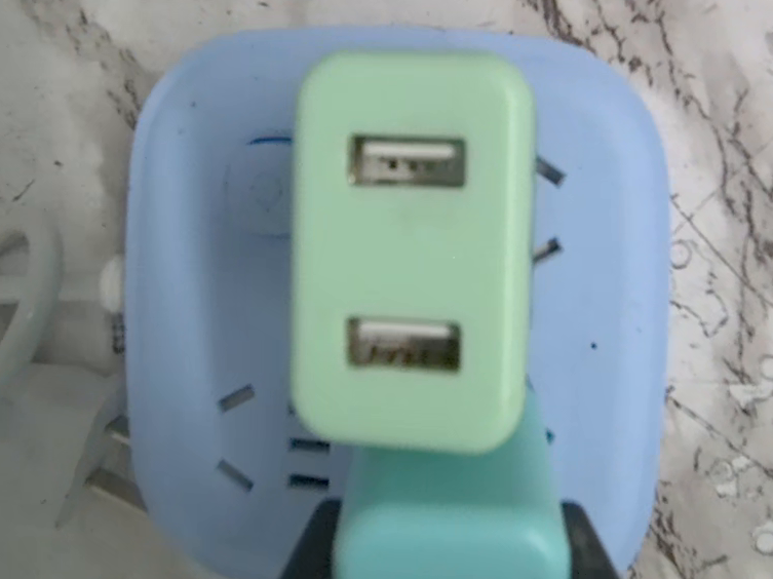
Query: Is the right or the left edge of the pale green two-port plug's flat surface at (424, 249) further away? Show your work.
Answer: Normal (right, down, forward): [-0.20, 0.25, -0.95]
Result: The left edge
